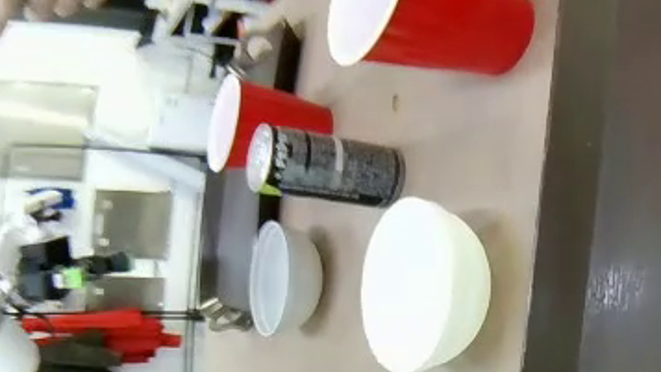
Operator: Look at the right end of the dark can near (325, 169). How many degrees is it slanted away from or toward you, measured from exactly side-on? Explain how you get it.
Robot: Ends: right (402, 183); left (248, 156)
Axis, left to right (right, down, forward): [0.89, 0.16, 0.42]
Result: away by 25°
